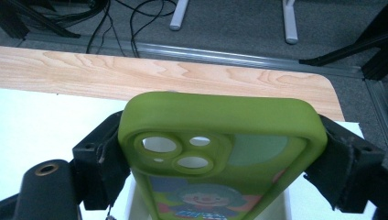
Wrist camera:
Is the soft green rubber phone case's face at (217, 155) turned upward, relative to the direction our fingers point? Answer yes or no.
No
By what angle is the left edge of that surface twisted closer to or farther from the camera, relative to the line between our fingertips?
1° farther from the camera
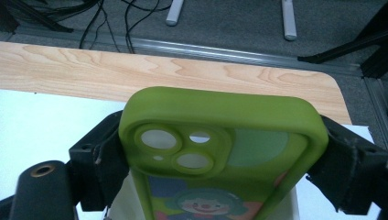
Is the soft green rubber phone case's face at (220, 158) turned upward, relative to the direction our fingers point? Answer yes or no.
No
